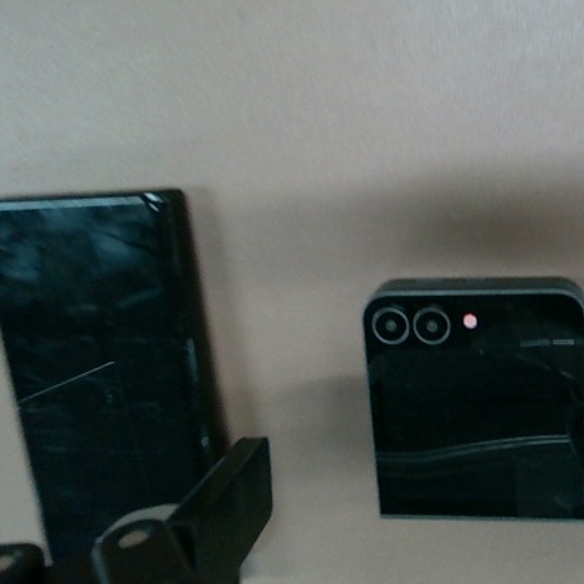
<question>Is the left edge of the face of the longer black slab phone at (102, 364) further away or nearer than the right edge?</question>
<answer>Further away.</answer>
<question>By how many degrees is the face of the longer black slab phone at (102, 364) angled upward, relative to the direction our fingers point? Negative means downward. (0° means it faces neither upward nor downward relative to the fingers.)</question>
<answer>-7</answer>
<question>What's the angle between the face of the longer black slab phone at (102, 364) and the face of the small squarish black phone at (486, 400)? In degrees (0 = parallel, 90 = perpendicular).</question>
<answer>1 degree.</answer>
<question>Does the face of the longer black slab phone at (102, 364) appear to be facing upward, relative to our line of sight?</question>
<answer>No.</answer>
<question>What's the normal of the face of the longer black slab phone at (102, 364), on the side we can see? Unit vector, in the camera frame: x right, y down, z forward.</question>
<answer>x=-0.38, y=0.30, z=-0.88</answer>
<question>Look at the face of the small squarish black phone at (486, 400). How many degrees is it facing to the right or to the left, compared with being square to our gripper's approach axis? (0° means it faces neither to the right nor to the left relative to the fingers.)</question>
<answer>To the left by 4 degrees.</answer>
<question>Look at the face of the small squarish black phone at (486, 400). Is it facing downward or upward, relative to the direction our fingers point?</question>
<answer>Downward.</answer>
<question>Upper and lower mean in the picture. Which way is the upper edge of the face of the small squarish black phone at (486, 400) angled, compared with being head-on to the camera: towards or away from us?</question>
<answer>Towards us.</answer>
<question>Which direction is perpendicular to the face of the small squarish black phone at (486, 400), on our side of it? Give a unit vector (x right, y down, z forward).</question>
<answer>x=-0.36, y=0.31, z=-0.88</answer>
